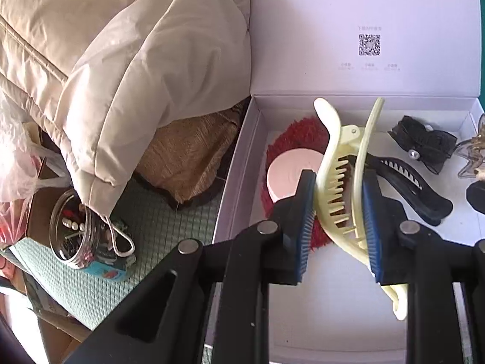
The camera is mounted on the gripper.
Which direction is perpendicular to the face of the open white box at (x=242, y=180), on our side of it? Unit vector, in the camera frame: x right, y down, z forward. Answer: x=0.89, y=0.04, z=-0.46
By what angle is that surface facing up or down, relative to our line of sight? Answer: down by 5 deg
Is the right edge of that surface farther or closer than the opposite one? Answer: farther
